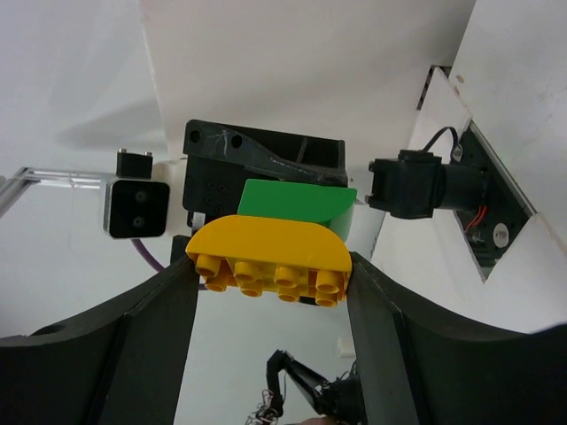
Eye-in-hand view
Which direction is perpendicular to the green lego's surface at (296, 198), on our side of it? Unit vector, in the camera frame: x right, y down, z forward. x=0.06, y=-0.68, z=-0.73
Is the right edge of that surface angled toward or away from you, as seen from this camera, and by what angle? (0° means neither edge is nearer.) away from me by 7 degrees
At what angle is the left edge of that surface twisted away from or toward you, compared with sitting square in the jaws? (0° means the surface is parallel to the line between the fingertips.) toward me by 4 degrees
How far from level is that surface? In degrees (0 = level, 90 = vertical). 88 degrees
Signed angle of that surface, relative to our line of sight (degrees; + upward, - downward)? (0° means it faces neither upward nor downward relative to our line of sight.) 45
